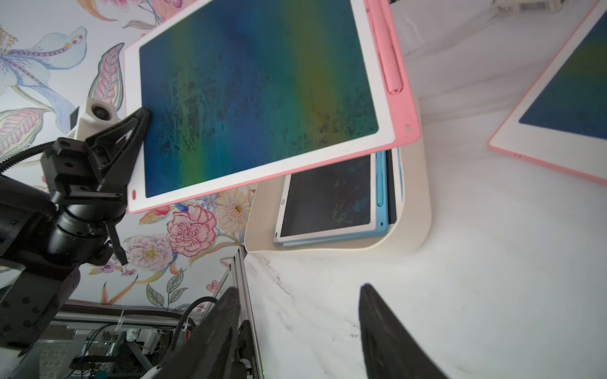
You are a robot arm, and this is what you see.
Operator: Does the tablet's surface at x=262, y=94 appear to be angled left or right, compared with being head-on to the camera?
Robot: Left.
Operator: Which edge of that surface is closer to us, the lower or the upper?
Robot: Lower.
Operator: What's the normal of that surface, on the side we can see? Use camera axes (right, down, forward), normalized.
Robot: x=-0.32, y=-0.08, z=-0.95
